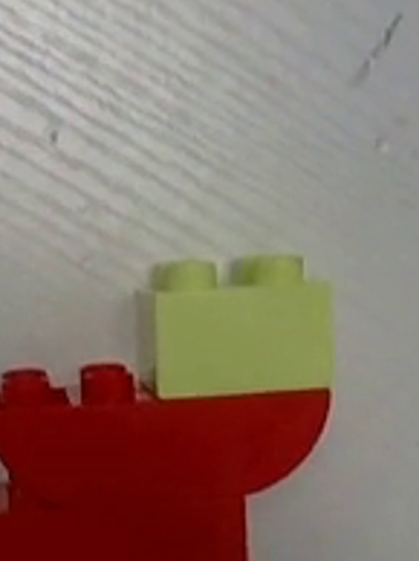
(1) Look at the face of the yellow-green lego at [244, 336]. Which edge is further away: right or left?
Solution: Right
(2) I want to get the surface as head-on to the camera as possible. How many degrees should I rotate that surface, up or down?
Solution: Turn it 3° up
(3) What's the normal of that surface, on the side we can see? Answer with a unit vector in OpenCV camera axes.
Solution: x=0.17, y=0.00, z=-0.98
